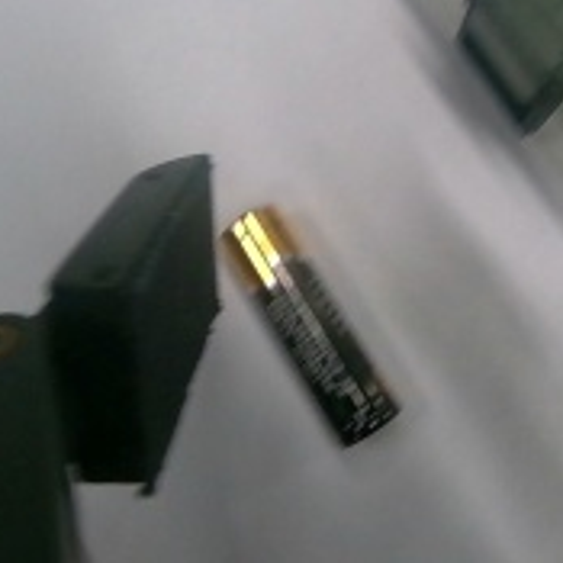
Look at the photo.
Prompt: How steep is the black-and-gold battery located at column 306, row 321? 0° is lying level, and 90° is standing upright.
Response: 0 deg

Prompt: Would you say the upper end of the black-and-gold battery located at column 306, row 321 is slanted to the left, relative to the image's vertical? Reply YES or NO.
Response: YES

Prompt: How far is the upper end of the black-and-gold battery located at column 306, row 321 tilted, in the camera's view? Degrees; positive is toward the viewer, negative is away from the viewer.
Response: -5

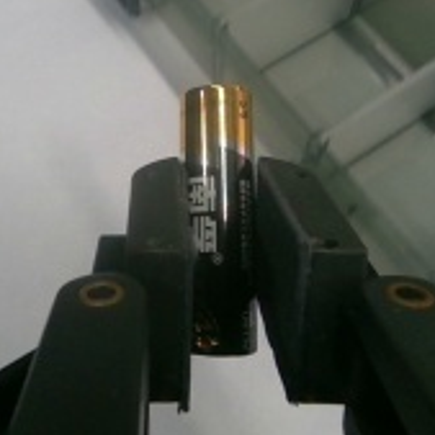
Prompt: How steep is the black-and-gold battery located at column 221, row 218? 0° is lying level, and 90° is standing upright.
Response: 17 deg

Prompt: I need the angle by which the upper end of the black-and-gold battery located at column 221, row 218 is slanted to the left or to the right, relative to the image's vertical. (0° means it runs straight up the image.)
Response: 3 deg to the left

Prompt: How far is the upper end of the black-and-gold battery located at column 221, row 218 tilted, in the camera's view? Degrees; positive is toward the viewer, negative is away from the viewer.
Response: -1

